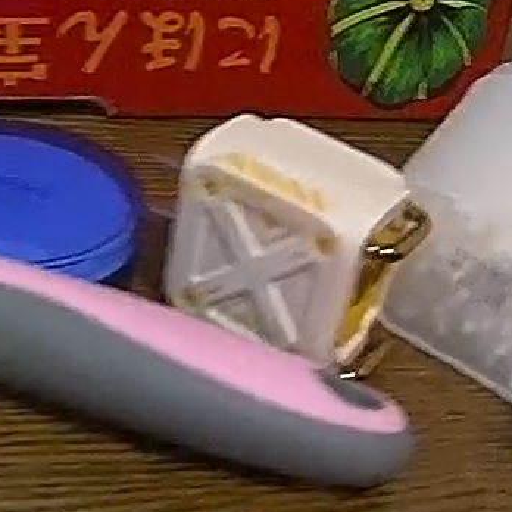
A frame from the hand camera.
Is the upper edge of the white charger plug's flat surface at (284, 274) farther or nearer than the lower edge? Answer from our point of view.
nearer
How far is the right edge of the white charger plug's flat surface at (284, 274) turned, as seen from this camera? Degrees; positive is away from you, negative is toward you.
-28
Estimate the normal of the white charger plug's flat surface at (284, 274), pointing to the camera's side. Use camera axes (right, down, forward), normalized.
(-0.45, 0.37, -0.81)
